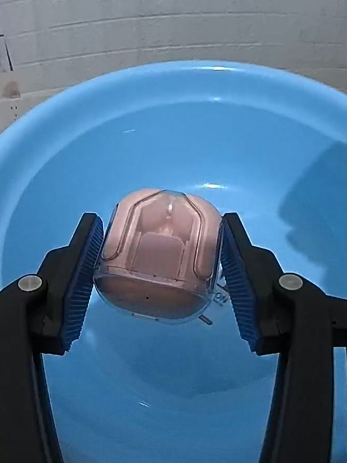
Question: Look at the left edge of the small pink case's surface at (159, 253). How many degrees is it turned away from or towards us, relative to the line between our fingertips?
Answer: towards us by 4°

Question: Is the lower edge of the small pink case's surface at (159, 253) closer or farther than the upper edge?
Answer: closer

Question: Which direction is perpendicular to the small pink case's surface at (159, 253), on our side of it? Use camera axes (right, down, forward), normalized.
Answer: [0.11, -0.46, -0.88]

